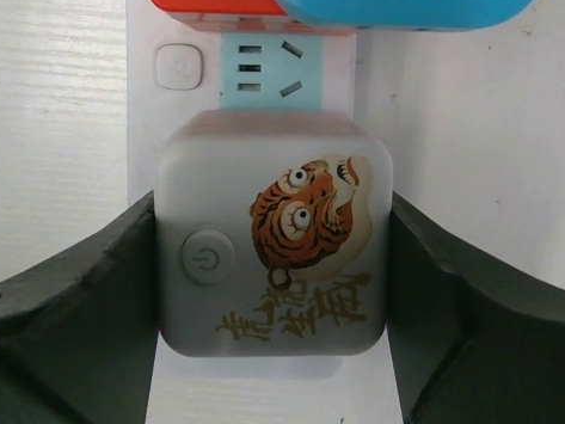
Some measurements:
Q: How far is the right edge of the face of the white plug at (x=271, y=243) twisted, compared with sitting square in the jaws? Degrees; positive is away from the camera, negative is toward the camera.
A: 0
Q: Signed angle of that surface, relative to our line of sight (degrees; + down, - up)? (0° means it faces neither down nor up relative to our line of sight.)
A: 15
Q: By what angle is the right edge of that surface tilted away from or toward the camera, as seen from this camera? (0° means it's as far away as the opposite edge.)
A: 1 degree toward
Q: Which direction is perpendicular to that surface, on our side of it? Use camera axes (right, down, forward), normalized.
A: [0.00, 0.20, -0.98]
